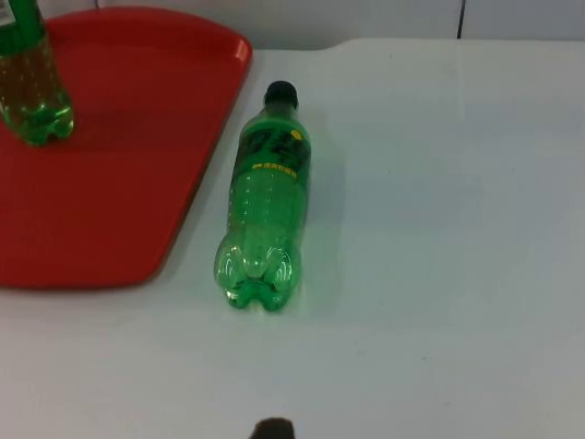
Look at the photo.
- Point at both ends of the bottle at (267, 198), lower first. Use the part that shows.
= (254, 310) and (281, 81)
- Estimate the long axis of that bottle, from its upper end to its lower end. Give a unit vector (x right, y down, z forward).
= (-0.07, 0.78, -0.62)
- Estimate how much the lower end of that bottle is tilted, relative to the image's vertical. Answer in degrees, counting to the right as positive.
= -7
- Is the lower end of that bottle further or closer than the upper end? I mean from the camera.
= closer
